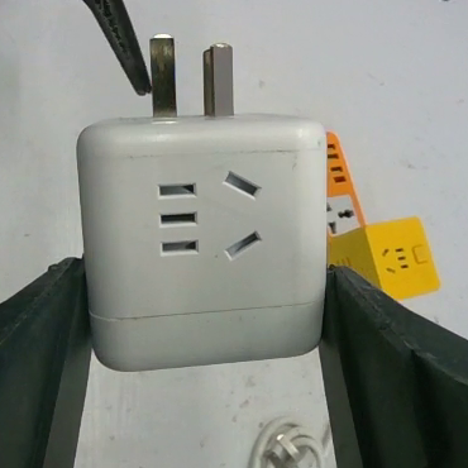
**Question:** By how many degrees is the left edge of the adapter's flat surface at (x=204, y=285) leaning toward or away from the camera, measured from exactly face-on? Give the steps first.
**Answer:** Normal (right, down, forward): [0.16, 0.21, -0.97]
Result: 6° toward

